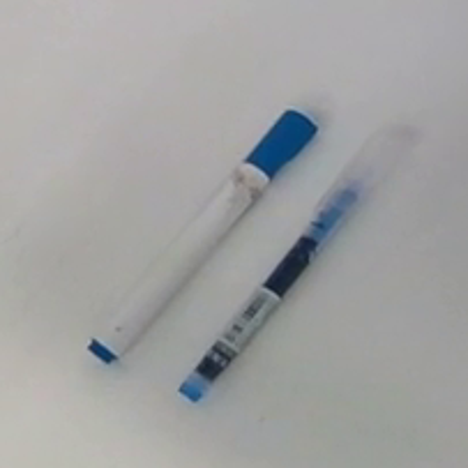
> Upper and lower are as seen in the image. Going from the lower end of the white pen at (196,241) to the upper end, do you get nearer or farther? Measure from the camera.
farther
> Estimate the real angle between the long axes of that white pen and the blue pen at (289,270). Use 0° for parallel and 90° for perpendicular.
7 deg
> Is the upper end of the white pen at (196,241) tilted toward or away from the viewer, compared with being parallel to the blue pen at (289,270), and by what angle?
7 deg toward the viewer
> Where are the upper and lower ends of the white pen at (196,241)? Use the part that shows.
(304,114) and (98,357)
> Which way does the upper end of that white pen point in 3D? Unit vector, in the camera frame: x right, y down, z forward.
(0.60, -0.78, 0.19)
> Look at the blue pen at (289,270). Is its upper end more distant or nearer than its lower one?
more distant
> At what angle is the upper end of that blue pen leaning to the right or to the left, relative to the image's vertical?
38 deg to the right
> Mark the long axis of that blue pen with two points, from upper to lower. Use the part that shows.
(400,126) and (188,399)
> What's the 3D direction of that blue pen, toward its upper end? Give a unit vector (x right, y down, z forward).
(0.54, -0.79, 0.30)
